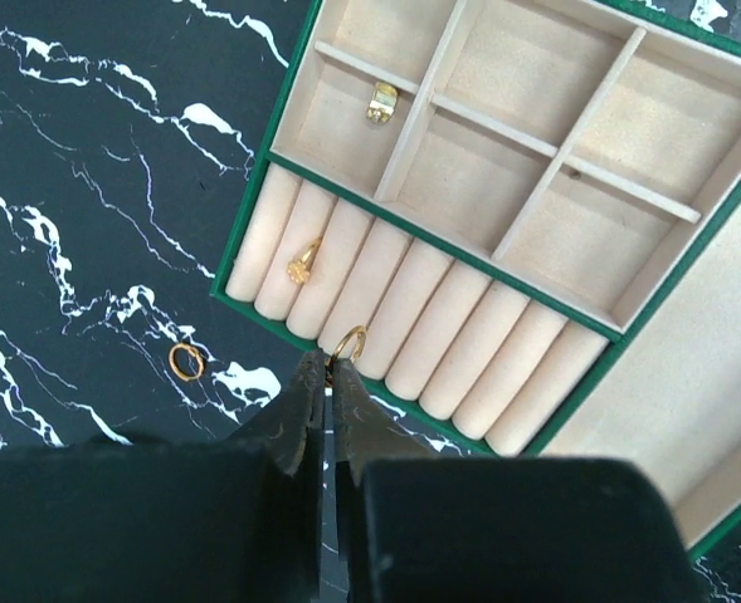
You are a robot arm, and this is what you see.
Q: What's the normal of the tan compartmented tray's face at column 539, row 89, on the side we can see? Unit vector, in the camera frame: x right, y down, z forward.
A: (-0.30, 0.26, -0.92)
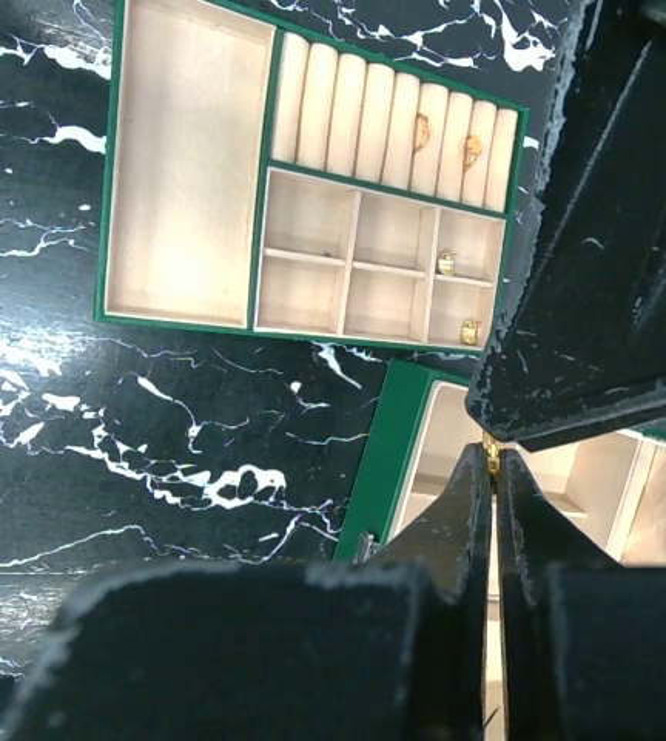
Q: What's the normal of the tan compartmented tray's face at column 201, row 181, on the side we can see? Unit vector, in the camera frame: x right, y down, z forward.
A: (0.27, 0.17, -0.95)
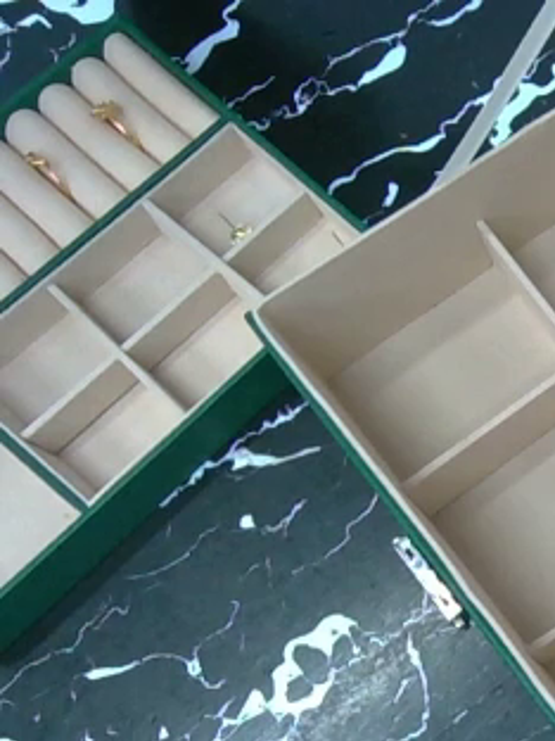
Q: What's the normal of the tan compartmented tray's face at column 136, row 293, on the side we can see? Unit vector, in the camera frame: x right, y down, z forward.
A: (-0.38, -0.39, -0.84)
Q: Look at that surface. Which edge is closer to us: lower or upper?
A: the lower edge
